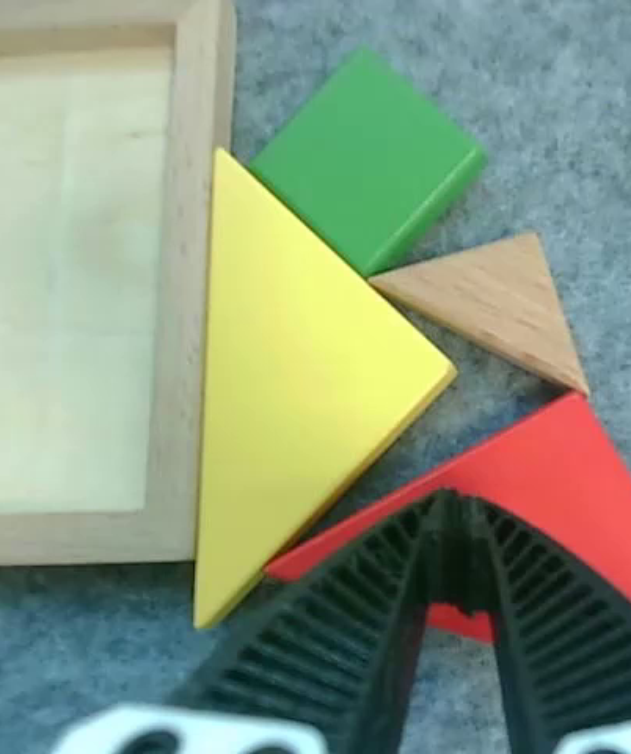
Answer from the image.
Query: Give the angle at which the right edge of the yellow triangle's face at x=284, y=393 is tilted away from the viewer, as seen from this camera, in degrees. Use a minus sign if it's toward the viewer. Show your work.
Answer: Normal (right, down, forward): [-0.29, -0.17, -0.94]
Result: -19
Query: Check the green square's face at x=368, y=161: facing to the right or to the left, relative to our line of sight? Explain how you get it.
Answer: Normal (right, down, forward): [-0.32, -0.13, -0.94]
Result: Left.
